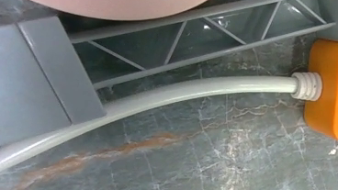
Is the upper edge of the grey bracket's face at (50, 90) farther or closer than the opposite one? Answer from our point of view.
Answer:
closer
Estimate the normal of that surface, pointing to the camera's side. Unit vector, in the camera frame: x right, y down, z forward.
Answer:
x=0.15, y=0.16, z=-0.98
